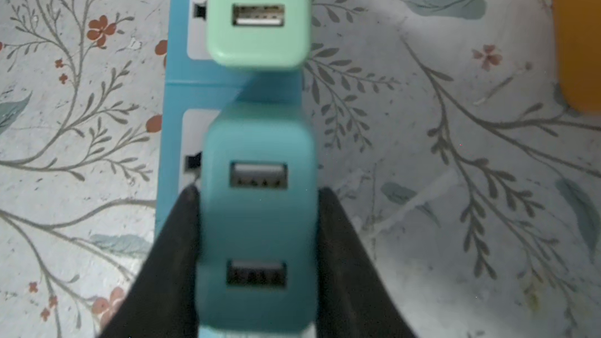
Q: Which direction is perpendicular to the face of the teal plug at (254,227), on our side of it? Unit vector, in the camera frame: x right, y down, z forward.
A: x=0.05, y=0.26, z=-0.96
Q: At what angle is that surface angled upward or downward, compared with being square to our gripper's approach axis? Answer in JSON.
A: {"direction": "up", "degrees": 35}
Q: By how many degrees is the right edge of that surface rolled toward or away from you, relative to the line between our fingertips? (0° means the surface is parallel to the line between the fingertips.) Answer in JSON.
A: {"direction": "toward", "degrees": 3}
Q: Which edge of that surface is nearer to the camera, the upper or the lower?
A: Upper
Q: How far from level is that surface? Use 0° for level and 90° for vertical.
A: 4°
